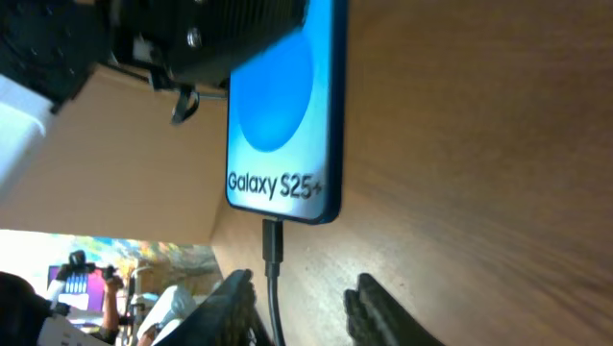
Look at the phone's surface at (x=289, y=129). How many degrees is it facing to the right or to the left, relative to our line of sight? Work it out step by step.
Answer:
Normal (right, down, forward): x=-0.73, y=0.02, z=-0.68
Result: 50 deg left
